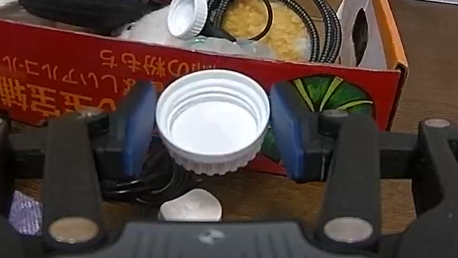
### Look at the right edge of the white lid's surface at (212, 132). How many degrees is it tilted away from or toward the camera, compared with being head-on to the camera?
toward the camera by 1 degree

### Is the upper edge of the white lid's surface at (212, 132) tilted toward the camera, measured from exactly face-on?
no

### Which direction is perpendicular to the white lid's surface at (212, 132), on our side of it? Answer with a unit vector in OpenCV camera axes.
(0.00, -0.64, -0.77)

